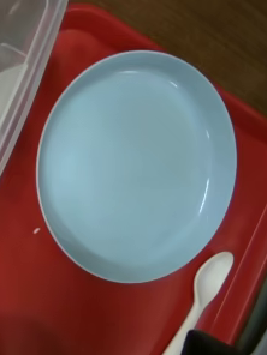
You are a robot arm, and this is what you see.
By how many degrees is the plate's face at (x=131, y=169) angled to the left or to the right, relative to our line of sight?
Right by 34°
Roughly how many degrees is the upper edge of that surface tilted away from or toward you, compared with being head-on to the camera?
Toward by 2°
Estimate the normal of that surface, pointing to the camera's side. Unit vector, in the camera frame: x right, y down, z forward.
(0.56, 0.05, -0.83)
